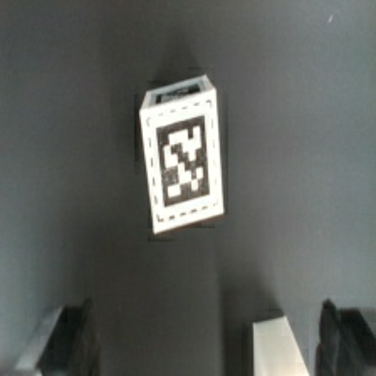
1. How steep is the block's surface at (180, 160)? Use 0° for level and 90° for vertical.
2°
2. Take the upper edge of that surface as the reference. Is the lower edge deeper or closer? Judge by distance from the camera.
Deeper
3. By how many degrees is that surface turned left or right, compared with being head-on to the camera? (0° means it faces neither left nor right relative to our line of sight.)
3° right
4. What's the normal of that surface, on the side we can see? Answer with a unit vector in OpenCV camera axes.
(0.08, 0.34, -0.94)
